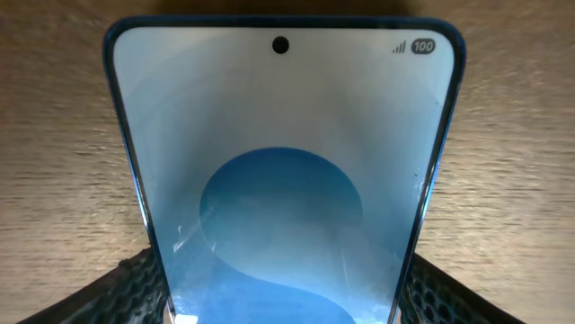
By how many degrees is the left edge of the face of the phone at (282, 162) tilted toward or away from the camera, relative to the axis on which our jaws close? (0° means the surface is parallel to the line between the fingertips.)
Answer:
Away by 1 deg
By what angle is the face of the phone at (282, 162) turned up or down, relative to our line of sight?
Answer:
Down by 25 deg
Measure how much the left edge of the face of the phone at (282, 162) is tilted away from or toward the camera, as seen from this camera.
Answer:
Away by 3 deg
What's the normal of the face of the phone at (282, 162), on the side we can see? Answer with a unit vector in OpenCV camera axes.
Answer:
x=-0.03, y=0.43, z=-0.90
